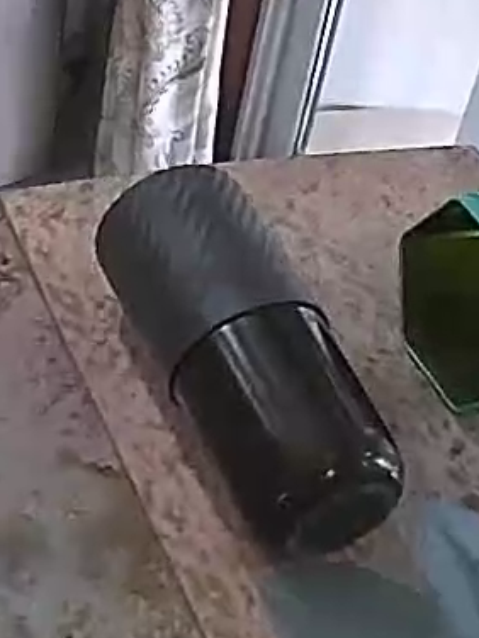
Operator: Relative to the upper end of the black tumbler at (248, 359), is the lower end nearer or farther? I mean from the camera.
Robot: nearer
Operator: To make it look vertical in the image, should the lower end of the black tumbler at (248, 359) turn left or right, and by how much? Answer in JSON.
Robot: {"turn": "left", "degrees": 29}
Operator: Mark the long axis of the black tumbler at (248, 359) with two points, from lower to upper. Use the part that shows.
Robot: (347, 545) and (144, 176)
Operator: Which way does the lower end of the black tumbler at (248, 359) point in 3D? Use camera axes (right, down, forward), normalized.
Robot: [0.42, 0.75, -0.51]
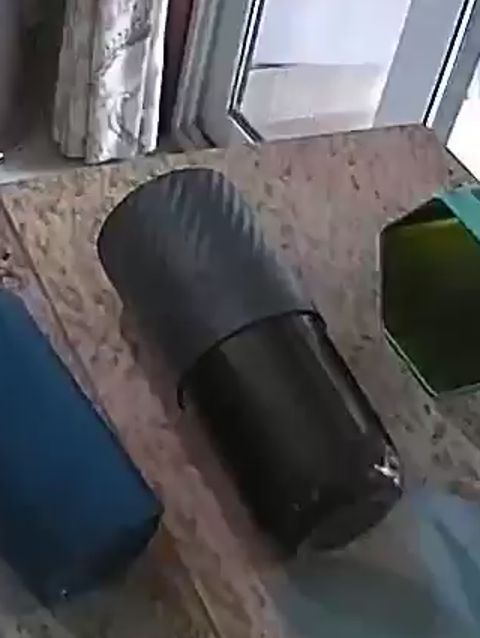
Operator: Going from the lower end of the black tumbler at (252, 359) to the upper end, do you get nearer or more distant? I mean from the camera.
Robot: more distant
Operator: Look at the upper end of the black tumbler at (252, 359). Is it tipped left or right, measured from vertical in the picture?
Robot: left
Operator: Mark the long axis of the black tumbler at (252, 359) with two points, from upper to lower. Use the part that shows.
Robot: (151, 178) and (348, 542)
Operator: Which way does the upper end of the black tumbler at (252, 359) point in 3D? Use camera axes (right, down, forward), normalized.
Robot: [-0.44, -0.79, 0.43]
